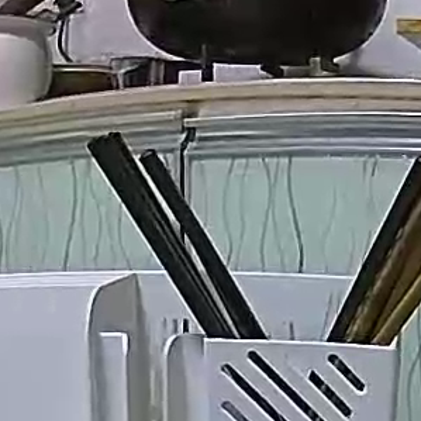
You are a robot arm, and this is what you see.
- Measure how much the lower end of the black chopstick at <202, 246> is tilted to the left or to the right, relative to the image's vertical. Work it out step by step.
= Ends: lower <256, 341>; upper <146, 151>
Result: To the right by 30°.
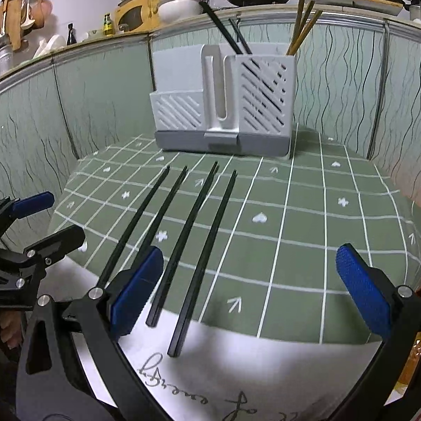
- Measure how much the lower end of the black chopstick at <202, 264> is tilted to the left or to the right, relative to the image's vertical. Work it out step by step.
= Ends: lower <172, 357>; upper <235, 170>
Result: To the left by 19°.
